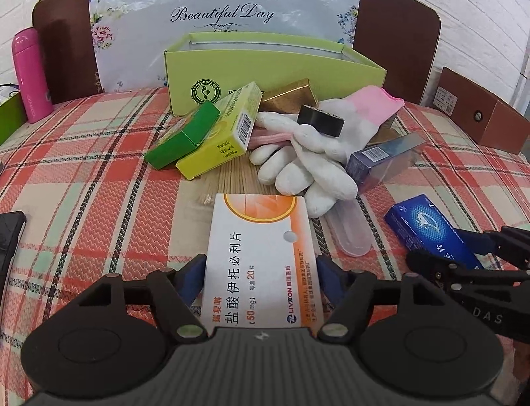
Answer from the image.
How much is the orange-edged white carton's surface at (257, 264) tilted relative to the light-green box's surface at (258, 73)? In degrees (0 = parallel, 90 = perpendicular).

89°

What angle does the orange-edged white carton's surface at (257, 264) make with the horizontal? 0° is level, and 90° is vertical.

3°

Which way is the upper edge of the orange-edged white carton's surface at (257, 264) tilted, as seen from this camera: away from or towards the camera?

away

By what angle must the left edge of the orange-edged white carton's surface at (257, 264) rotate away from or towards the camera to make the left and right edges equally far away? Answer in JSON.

{"turn": "away", "degrees": 2}

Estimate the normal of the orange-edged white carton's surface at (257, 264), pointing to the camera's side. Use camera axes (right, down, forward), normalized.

x=0.06, y=-0.65, z=-0.76

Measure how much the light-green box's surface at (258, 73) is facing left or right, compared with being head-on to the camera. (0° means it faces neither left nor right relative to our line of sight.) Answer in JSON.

{"direction": "right", "degrees": 4}

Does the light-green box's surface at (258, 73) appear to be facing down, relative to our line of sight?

yep

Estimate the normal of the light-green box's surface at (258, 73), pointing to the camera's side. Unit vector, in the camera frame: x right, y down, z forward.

x=0.08, y=0.75, z=-0.66

